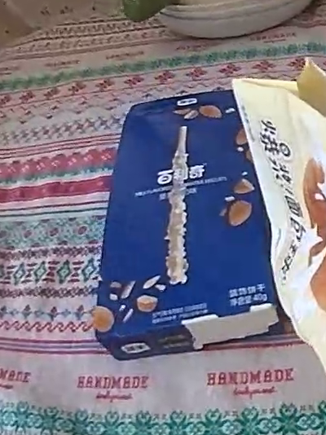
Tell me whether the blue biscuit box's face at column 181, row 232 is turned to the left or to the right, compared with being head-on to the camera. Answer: To the left
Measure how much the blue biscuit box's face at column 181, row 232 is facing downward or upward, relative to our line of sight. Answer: 42° upward
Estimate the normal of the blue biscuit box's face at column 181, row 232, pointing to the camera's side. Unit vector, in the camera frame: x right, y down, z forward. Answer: (-0.28, -0.66, -0.69)
